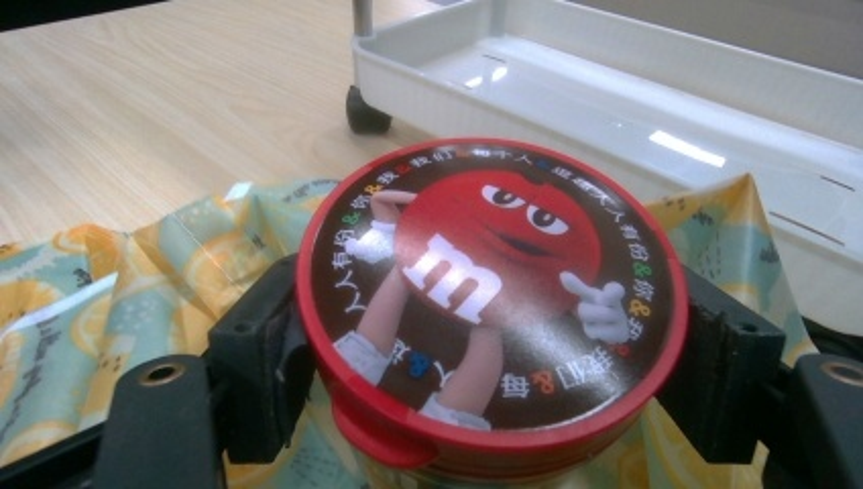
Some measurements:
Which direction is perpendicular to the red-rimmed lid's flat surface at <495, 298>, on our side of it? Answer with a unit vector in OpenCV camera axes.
[0.04, -0.64, -0.76]

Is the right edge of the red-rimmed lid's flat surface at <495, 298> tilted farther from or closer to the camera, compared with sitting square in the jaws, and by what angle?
Farther from the camera by 2°.

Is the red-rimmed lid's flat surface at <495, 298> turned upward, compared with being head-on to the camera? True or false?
True.

